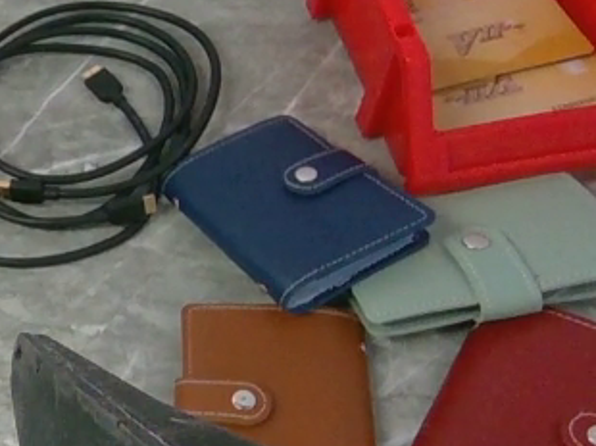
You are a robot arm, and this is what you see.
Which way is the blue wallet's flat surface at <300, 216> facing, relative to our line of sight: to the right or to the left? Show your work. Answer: Normal (right, down, forward): (-0.12, -0.63, -0.77)
Result: Left.
